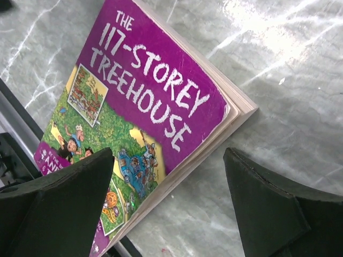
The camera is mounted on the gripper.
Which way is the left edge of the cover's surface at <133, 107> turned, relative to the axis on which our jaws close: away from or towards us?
Away
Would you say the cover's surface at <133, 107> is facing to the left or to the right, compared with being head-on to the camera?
Left
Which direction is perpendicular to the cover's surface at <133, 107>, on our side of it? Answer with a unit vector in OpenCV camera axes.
x=-0.56, y=0.12, z=-0.82
